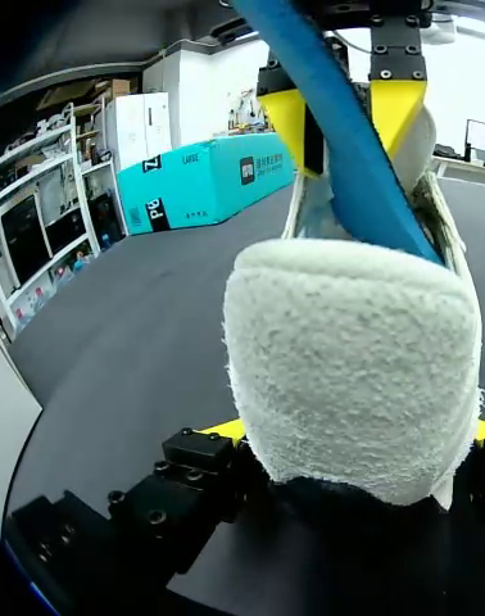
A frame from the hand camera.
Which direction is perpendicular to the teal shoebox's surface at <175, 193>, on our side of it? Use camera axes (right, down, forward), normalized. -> (-0.43, 0.59, -0.68)
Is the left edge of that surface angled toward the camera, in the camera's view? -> No
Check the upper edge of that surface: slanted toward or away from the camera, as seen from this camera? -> Toward the camera
